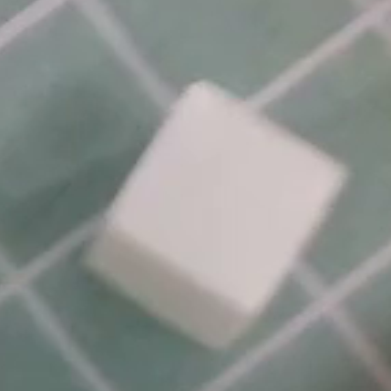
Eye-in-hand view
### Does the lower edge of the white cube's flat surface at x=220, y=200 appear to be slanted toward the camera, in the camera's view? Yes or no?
Yes.

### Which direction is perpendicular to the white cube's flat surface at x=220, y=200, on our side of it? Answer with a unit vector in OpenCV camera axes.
(0.16, -0.29, -0.94)

